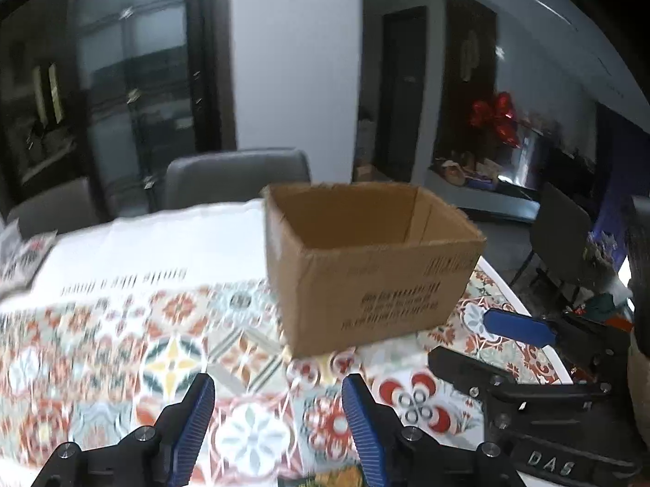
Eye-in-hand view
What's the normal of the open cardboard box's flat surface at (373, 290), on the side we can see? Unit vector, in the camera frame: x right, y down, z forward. x=0.33, y=0.55, z=-0.77
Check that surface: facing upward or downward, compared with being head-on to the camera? down
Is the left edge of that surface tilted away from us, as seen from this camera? no
